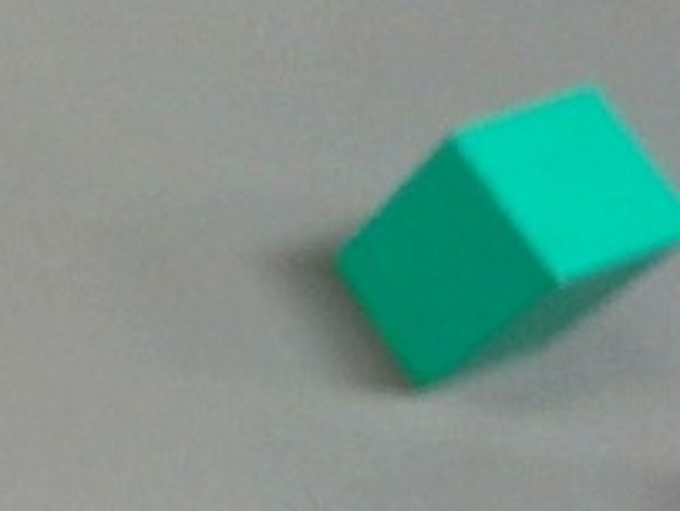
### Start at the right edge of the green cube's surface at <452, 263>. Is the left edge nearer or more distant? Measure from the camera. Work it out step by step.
Normal (right, down, forward): (-0.66, 0.21, -0.72)
Result: more distant

